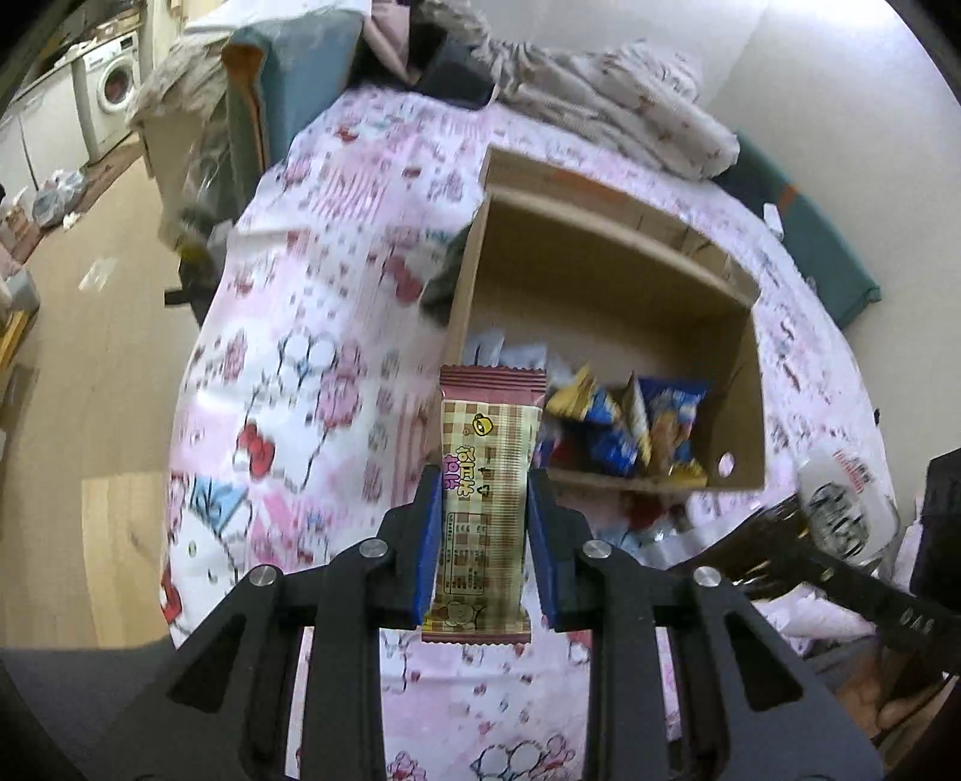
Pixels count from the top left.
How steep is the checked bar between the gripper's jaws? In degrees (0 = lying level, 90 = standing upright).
18°
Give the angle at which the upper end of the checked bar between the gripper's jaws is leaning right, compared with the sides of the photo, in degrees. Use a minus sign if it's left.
3
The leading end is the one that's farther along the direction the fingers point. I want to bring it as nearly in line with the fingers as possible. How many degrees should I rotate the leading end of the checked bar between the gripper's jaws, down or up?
turn it 62° down
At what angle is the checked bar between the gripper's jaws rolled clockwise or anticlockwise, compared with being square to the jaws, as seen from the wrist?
4° clockwise
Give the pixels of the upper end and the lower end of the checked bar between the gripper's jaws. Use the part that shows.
(x=491, y=366) and (x=475, y=646)
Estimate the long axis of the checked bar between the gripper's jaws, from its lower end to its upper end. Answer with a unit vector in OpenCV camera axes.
(0.06, -0.98, 0.21)
